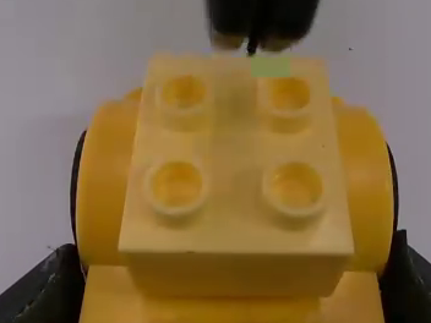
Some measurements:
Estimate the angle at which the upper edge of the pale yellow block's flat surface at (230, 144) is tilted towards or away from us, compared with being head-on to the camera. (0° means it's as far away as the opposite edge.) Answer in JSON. {"direction": "away", "degrees": 31}
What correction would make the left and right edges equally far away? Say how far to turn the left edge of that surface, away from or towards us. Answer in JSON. {"turn": "away", "degrees": 2}
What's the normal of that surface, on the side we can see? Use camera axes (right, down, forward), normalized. (0.00, -0.48, -0.88)
